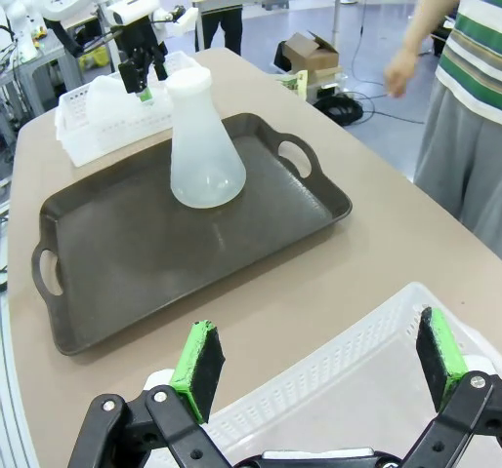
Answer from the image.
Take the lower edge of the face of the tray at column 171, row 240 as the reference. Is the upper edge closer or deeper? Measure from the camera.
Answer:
Deeper.
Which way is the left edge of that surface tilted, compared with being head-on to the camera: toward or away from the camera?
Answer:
Away from the camera.
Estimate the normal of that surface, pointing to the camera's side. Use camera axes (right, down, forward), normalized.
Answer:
[-0.11, -0.65, -0.76]
